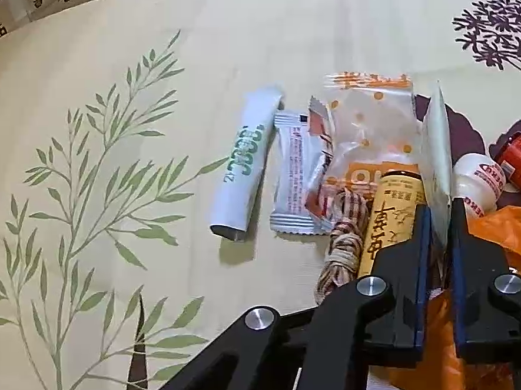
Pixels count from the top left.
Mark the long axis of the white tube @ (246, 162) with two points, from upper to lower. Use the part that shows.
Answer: (271, 85) and (226, 239)
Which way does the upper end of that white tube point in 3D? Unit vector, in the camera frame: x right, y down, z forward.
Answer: [0.20, -0.82, 0.53]
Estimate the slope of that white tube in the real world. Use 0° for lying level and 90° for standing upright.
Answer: 4°
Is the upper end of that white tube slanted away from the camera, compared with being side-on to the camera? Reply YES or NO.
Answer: YES
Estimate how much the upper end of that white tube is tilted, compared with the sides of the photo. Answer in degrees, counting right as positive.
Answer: 16
